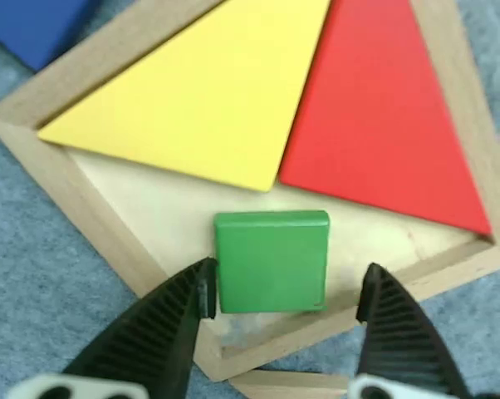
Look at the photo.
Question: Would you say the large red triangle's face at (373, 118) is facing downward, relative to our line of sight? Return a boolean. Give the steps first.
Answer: Normal (right, down, forward): x=0.01, y=0.41, z=-0.91
Result: True

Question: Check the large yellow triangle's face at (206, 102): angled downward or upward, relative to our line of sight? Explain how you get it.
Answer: Normal (right, down, forward): x=-0.01, y=0.41, z=-0.91
Result: Downward.

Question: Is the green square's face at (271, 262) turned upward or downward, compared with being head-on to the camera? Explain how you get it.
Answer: Normal (right, down, forward): x=-0.01, y=0.43, z=-0.90
Result: Downward.

